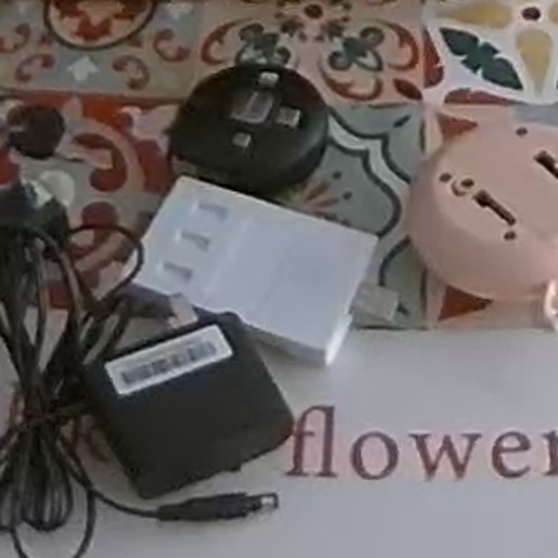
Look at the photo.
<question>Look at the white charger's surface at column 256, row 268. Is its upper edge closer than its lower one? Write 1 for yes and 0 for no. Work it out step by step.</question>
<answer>Normal (right, down, forward): (-0.06, -0.50, -0.86)
Result: 0</answer>
